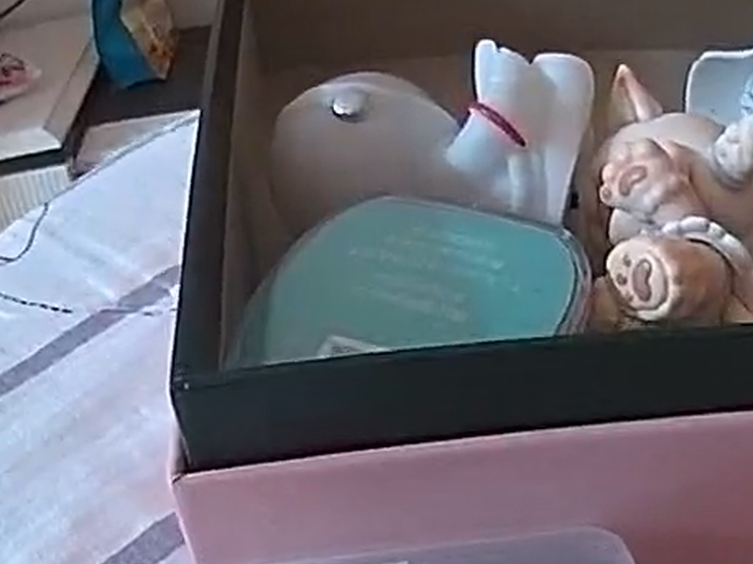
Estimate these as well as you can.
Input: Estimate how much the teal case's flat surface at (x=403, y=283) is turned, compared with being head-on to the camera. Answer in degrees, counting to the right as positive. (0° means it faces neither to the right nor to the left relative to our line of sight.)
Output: -7
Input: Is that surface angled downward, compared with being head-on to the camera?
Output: No
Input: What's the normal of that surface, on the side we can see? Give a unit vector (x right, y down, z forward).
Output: (-0.10, -0.77, -0.63)
